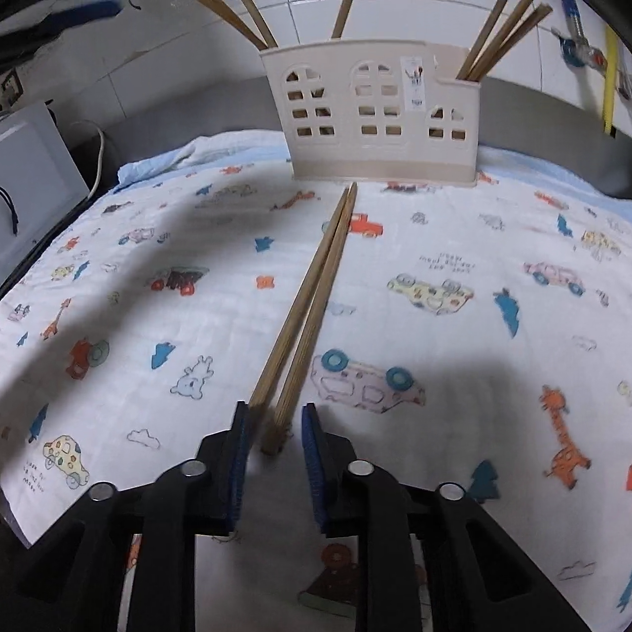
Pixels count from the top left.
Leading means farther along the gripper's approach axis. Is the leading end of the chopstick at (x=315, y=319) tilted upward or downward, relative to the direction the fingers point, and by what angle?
42 degrees upward.

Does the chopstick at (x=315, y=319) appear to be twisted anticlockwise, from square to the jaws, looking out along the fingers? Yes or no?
No.

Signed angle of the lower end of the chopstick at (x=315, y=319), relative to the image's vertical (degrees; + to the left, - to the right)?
18

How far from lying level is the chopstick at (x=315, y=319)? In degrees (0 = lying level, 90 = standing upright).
0 degrees.

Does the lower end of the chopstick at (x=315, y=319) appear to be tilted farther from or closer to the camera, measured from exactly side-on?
Closer to the camera.

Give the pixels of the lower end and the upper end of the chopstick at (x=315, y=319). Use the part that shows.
(x=268, y=454) and (x=356, y=183)

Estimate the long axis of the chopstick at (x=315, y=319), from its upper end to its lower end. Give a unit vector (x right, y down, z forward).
[-0.25, 0.76, -0.61]

